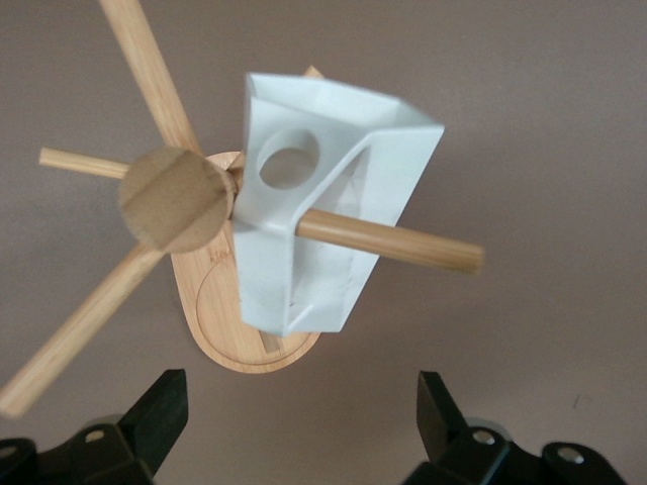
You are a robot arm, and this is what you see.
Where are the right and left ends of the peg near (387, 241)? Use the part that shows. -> (483, 263) and (297, 221)
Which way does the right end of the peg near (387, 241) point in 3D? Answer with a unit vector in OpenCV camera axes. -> (0.96, 0.22, -0.18)
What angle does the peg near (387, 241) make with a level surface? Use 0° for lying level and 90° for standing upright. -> 23 deg
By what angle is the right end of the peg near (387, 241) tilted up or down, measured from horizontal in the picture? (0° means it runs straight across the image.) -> 13 deg down
